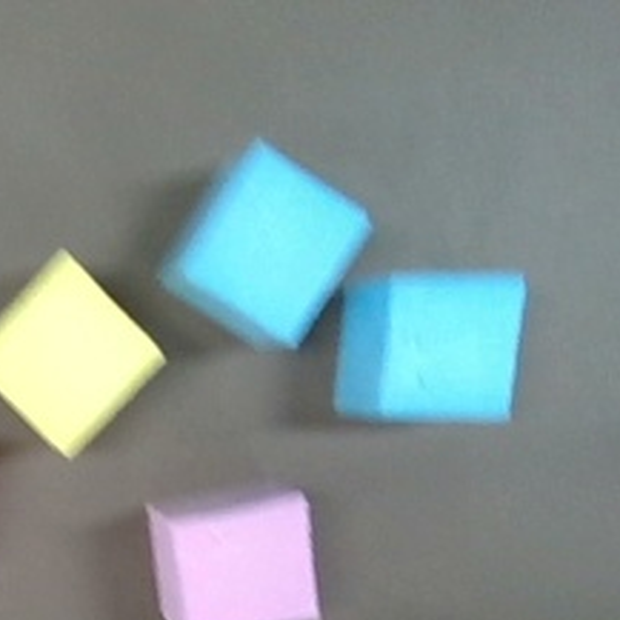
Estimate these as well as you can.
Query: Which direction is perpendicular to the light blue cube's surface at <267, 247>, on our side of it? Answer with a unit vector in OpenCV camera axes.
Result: x=0.31, y=-0.03, z=-0.95
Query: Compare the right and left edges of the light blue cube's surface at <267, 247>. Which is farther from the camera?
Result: Right.
